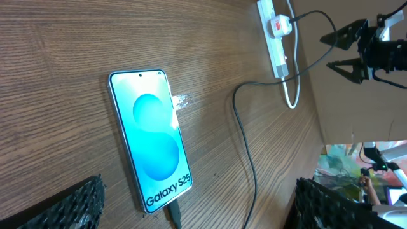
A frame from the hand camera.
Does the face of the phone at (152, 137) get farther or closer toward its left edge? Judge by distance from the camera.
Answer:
closer
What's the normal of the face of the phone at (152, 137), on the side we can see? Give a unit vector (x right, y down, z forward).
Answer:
x=0.74, y=-0.14, z=-0.66
